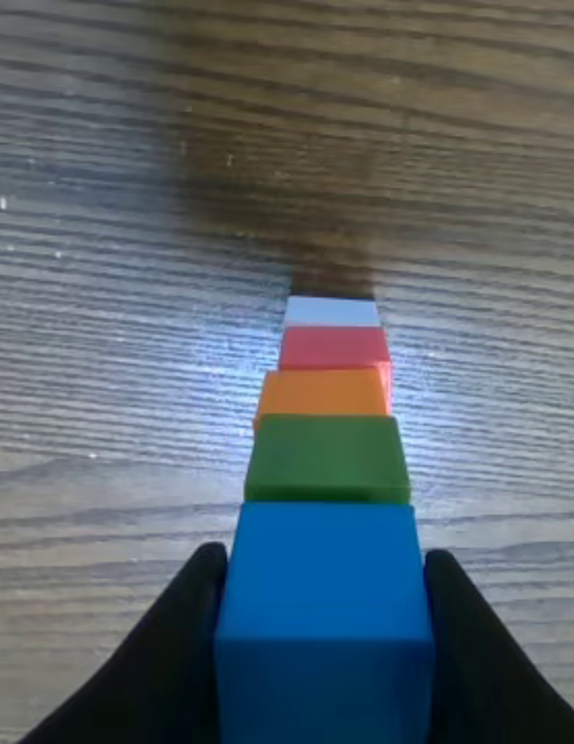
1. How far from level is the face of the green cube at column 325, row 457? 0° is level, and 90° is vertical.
86 deg.
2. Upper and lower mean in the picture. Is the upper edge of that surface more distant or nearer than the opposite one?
More distant.
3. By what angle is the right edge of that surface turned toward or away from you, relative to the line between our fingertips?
2 deg toward.
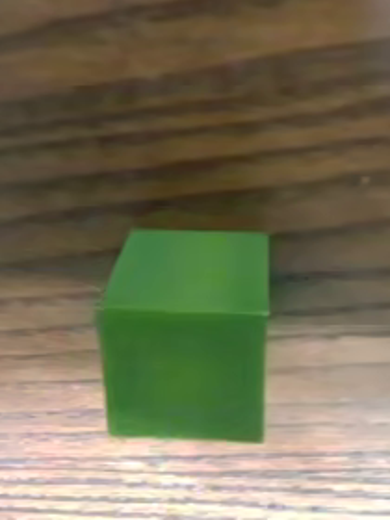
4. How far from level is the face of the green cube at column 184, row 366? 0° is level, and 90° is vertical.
3 deg.
